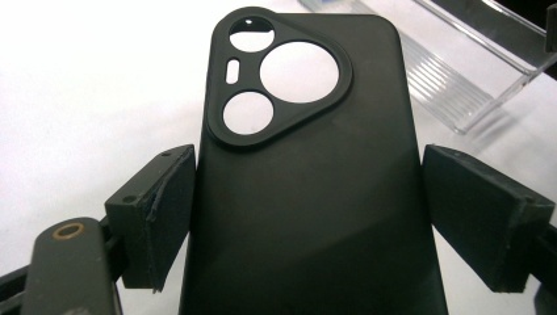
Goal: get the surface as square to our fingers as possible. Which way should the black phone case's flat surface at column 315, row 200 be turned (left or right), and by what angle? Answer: turn it right by 2 degrees
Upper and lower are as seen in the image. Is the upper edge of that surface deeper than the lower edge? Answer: yep
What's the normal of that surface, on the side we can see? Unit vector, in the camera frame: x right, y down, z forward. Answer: [-0.03, -0.29, -0.96]
